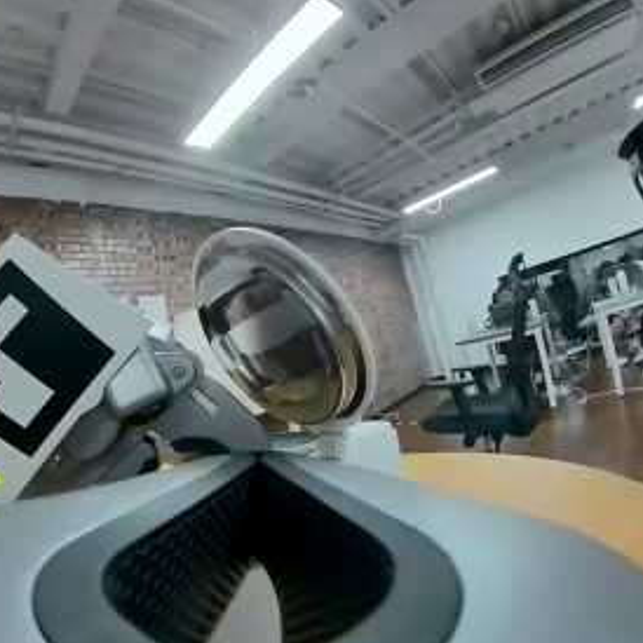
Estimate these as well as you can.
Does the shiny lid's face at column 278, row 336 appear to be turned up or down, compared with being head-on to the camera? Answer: down
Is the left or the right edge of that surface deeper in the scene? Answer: left
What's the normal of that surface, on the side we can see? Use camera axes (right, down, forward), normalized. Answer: x=-0.57, y=0.44, z=-0.70
